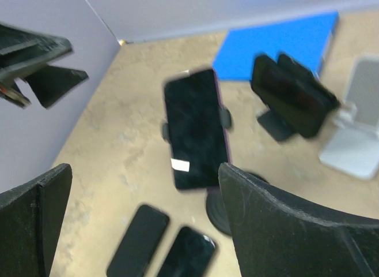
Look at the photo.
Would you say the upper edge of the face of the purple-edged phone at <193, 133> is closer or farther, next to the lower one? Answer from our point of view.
farther
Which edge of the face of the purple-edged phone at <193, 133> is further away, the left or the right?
left
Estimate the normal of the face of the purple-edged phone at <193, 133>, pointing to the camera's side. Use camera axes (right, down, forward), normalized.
[-0.31, -0.14, -0.94]
